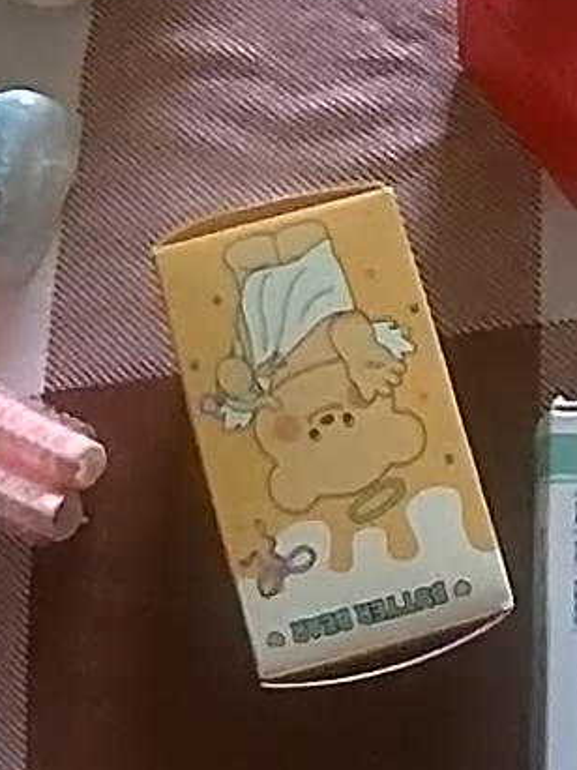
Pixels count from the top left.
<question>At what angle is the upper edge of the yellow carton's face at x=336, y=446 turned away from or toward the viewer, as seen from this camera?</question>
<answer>8° away from the viewer</answer>
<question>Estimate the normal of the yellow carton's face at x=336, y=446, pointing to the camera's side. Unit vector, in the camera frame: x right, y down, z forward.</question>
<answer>[-0.09, -0.19, -0.98]</answer>
